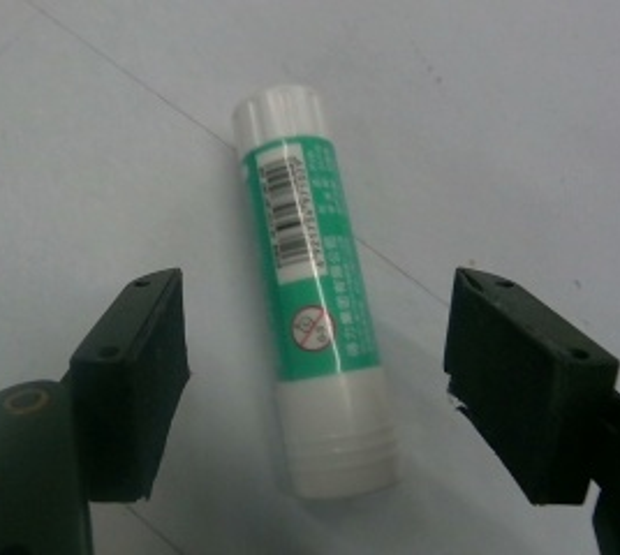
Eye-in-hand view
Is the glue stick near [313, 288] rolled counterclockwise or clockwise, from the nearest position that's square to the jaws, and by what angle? Counterclockwise by 12 degrees
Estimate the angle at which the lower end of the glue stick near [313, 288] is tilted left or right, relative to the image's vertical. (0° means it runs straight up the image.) Right by 11 degrees
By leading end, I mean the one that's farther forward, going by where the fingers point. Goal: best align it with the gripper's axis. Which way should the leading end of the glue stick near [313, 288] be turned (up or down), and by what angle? Turn it down by 64 degrees
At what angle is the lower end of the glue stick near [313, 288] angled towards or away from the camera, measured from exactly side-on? Towards the camera by 7 degrees
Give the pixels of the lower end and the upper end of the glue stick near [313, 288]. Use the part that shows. [354, 495] and [274, 87]
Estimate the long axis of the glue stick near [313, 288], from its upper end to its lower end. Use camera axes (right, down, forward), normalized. [0.19, 0.97, -0.12]
